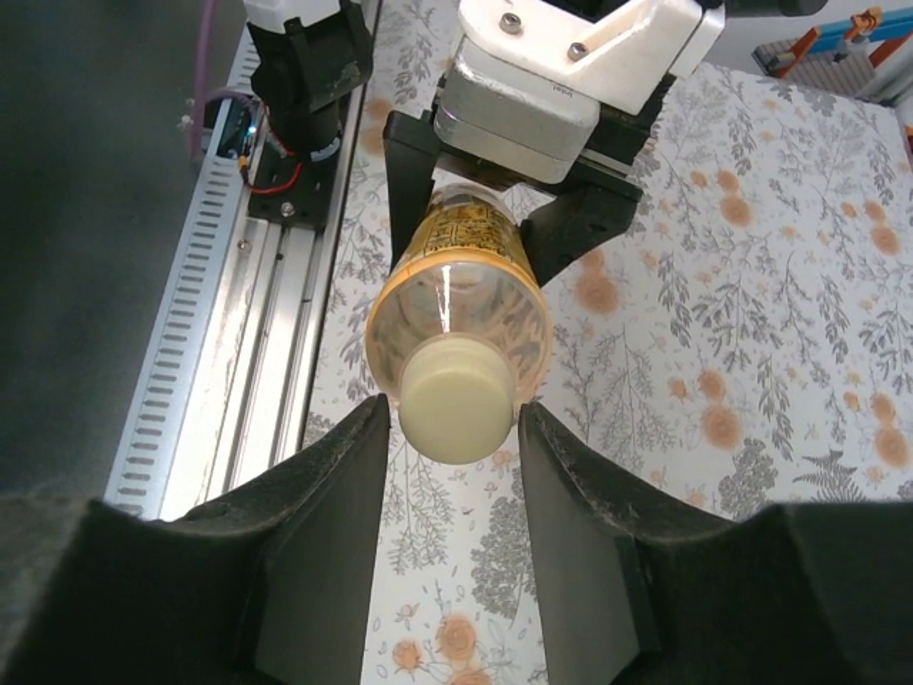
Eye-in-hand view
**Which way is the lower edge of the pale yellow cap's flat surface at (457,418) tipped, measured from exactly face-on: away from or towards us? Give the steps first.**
Normal (right, down, forward): (-0.01, 0.35, -0.94)
Result: away

